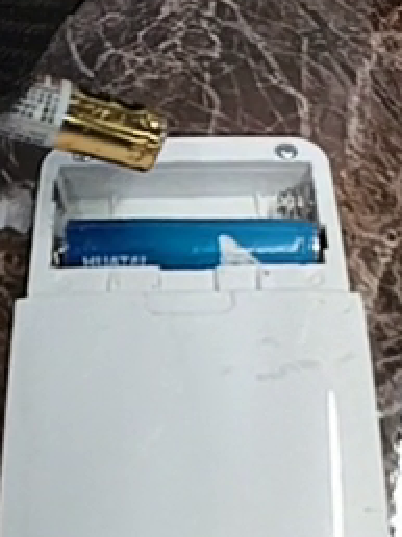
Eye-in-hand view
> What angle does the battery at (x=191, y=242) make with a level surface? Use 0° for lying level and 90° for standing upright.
0°
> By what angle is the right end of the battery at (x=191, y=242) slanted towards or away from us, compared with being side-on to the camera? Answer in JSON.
{"direction": "away", "degrees": 1}
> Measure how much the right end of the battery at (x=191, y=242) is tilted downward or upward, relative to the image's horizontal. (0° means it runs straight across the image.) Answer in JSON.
{"direction": "up", "degrees": 1}
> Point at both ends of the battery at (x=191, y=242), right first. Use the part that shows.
(x=319, y=242) and (x=62, y=245)
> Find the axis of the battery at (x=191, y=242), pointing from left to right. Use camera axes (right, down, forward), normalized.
[1.00, -0.01, 0.03]
